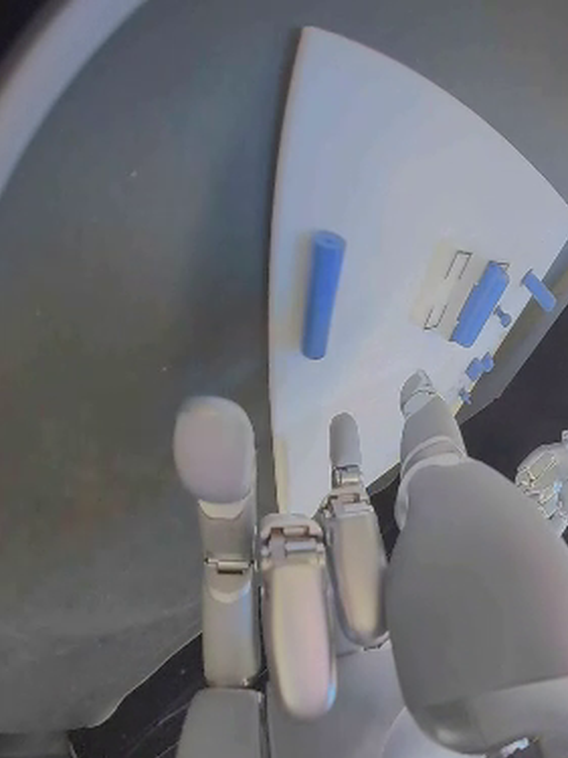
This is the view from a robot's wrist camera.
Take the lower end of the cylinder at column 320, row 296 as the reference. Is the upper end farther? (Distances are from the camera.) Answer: No.
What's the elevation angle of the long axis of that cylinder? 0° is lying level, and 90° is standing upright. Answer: 2 deg.
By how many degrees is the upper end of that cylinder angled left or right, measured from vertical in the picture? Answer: Right by 7 deg.
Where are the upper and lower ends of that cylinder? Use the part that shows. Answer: column 329, row 231 and column 313, row 359
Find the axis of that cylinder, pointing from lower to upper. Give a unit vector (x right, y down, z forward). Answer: (-0.01, -0.73, -0.68)
